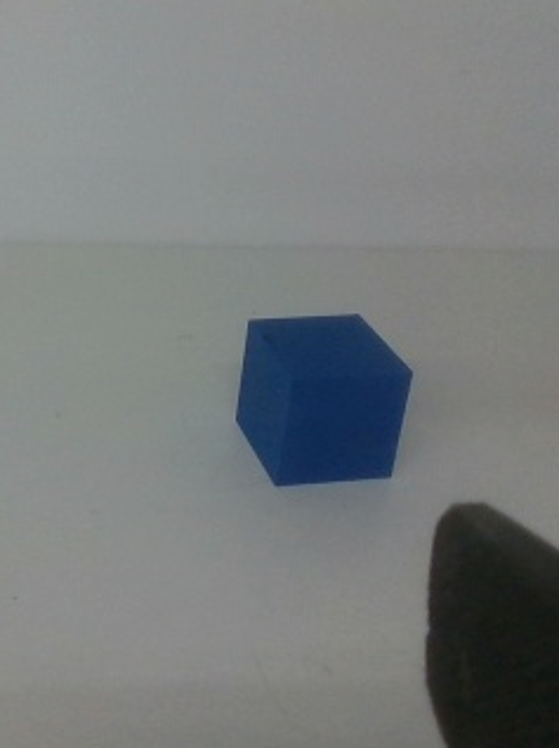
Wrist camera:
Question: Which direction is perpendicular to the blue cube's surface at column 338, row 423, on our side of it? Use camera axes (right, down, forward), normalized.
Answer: [0.32, 0.57, -0.76]

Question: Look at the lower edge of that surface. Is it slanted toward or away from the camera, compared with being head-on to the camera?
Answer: away

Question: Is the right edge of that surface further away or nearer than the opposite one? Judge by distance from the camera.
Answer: further away

